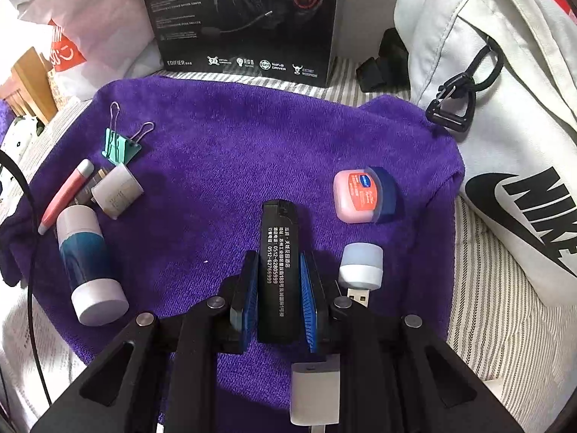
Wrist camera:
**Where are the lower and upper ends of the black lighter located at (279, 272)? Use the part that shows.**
(280, 344) and (278, 199)

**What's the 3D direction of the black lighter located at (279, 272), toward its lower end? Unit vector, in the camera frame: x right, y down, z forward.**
(0.03, 0.90, -0.43)

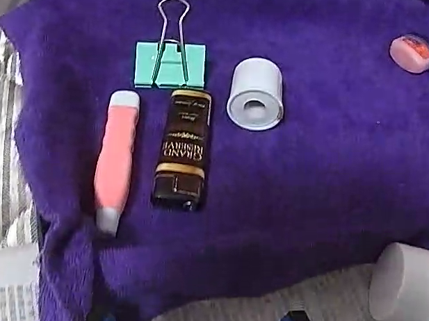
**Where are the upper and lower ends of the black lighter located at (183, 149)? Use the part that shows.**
(191, 89) and (176, 209)

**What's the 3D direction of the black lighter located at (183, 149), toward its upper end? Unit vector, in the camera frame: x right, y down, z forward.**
(0.04, -0.75, 0.66)

